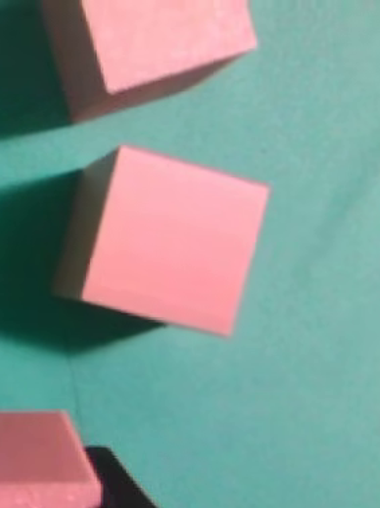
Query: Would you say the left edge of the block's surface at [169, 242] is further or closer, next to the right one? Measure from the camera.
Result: closer
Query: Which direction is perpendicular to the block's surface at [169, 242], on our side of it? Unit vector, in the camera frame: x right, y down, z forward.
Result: [0.35, -0.01, -0.93]
